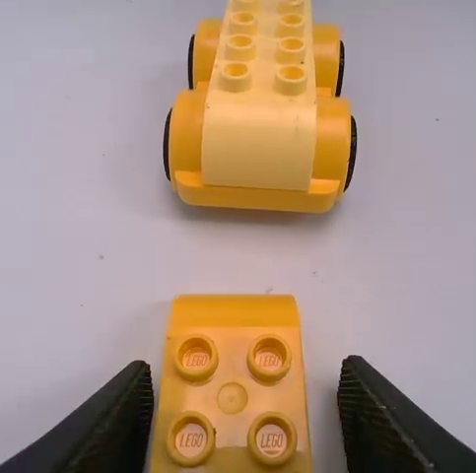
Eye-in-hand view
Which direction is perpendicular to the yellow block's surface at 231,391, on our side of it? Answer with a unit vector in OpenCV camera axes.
x=0.01, y=-0.54, z=-0.84
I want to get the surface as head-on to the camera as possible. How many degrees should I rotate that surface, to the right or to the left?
0 degrees.
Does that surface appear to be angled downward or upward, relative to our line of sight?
Upward.
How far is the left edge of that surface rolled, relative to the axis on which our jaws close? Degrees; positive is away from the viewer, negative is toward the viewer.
-2
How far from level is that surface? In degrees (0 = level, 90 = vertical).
2 degrees.
